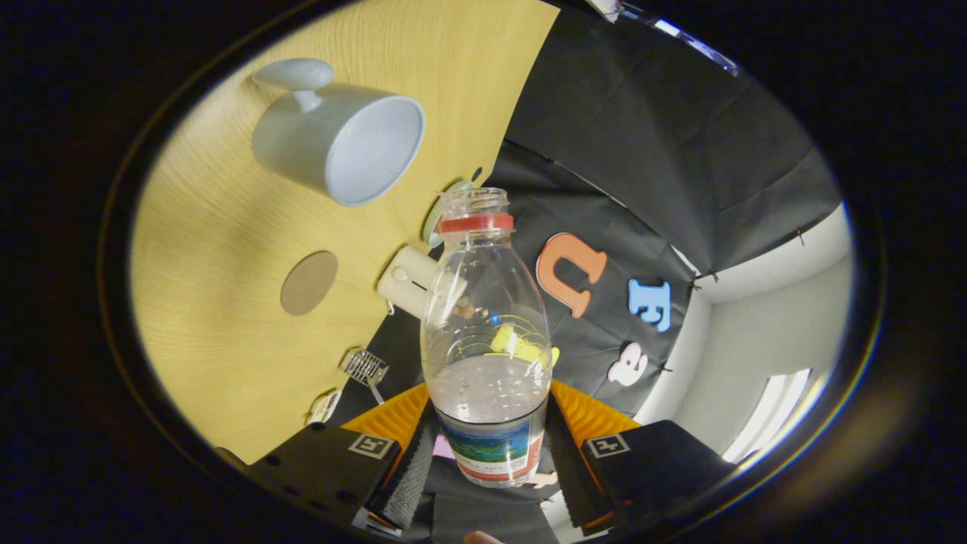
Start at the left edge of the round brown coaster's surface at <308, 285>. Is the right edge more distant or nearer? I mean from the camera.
More distant
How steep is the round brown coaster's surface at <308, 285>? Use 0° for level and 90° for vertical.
1 degree
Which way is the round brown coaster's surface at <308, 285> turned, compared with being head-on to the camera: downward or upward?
Down
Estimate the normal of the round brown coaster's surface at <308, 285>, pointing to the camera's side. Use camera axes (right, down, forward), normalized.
x=0.89, y=0.45, z=-0.05
